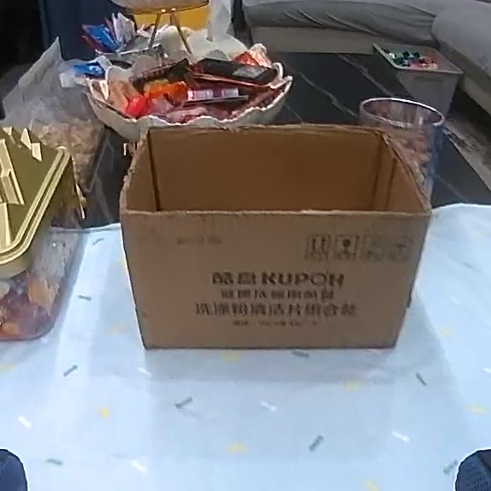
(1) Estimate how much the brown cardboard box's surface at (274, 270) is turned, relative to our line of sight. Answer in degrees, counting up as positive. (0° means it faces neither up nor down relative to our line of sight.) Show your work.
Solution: Normal (right, down, forward): [-0.01, 0.62, -0.78]
Result: -41
